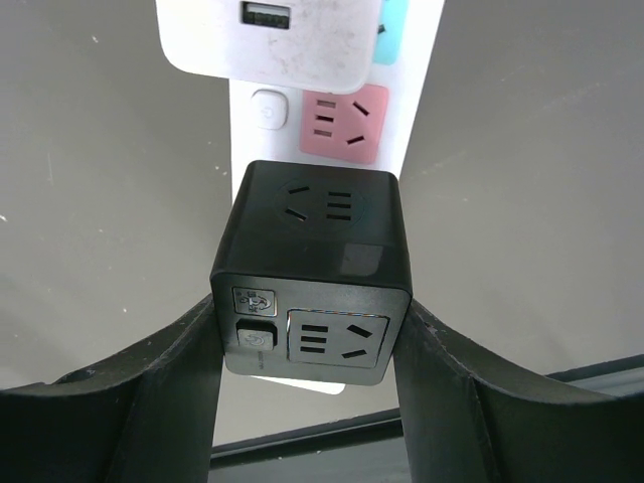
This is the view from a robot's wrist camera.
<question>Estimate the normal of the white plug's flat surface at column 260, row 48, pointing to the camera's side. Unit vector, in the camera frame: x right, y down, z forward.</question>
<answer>(-0.12, 0.57, -0.81)</answer>
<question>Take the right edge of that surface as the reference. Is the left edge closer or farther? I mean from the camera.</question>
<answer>farther</answer>
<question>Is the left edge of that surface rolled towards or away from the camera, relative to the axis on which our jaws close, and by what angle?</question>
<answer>7 degrees away</answer>
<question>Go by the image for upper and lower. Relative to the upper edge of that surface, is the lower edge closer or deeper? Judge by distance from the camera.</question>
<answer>deeper</answer>
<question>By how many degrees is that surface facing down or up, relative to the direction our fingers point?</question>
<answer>14 degrees up</answer>
